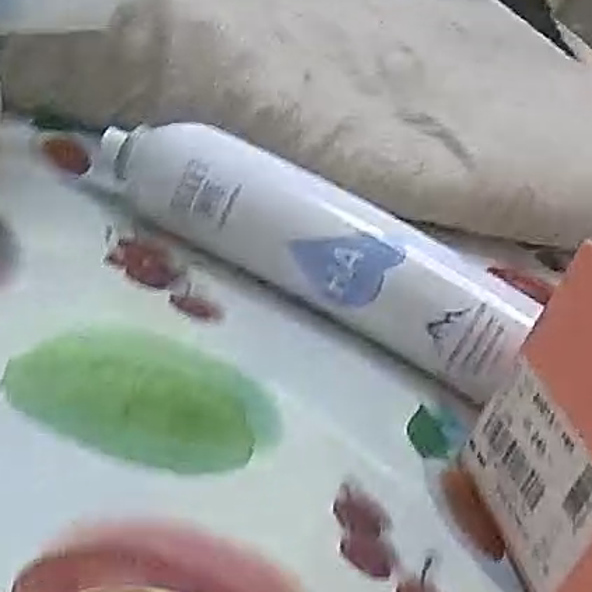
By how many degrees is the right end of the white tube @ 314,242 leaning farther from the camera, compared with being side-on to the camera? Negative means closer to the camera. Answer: -9
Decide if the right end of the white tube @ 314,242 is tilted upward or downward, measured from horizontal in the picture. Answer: Down
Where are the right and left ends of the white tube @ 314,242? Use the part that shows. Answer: 515,369 and 103,135
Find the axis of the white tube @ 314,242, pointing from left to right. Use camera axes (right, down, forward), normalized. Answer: [0.85, 0.51, -0.14]
